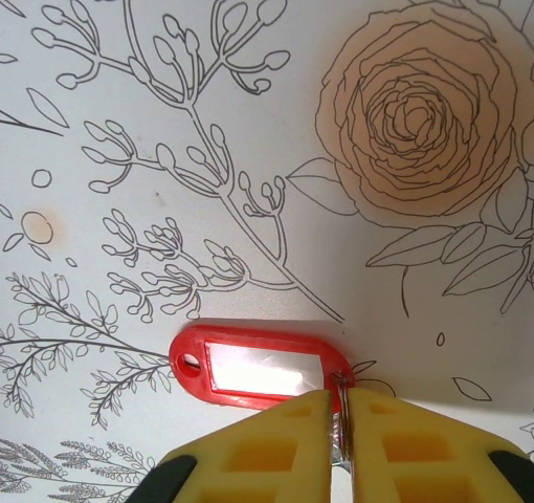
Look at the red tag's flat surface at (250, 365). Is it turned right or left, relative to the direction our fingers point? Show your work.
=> Normal (right, down, forward): (-0.34, 0.36, -0.87)
Fingers: (0.14, -0.42, 0.89)
Result: Left
